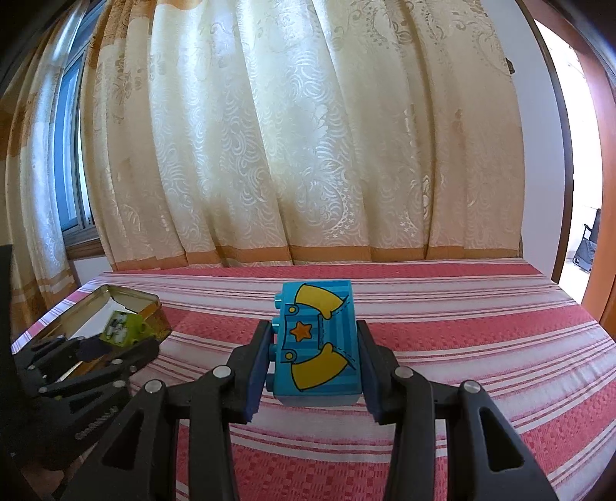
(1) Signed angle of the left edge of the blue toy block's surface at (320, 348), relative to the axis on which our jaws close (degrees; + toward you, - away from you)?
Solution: -5
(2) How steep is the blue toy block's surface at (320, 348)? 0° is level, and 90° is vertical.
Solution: 23 degrees
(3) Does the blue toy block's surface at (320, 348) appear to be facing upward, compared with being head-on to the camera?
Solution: yes
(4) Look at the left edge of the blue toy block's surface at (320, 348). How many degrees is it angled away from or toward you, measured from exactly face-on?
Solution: away by 3 degrees
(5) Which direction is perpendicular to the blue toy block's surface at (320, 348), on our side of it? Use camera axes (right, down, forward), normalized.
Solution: [-0.09, -0.73, -0.68]
